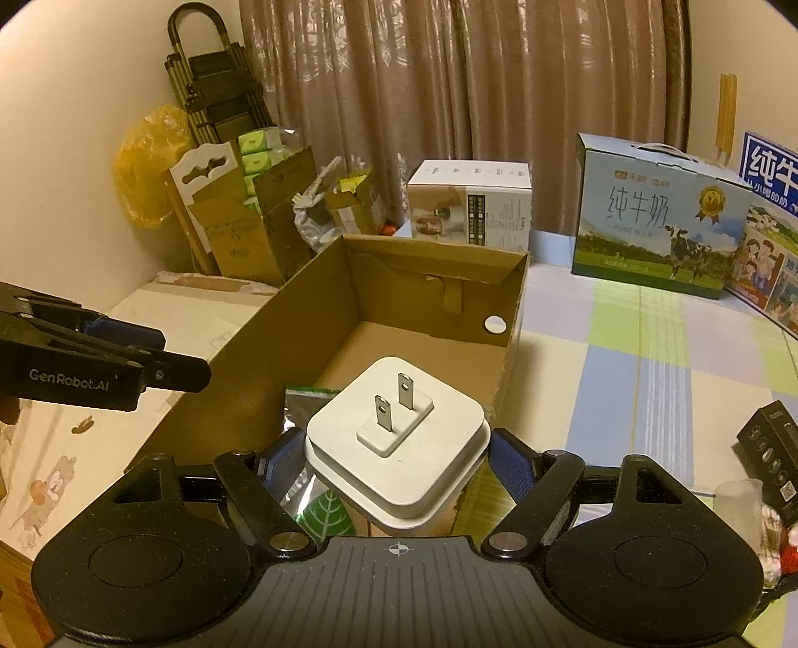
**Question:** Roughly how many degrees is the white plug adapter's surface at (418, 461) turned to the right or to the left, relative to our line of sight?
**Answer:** to the left by 3 deg

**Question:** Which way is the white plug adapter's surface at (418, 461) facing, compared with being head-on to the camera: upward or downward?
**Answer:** upward

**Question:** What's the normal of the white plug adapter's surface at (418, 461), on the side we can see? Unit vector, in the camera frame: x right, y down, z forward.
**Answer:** x=-0.09, y=-0.74, z=-0.67

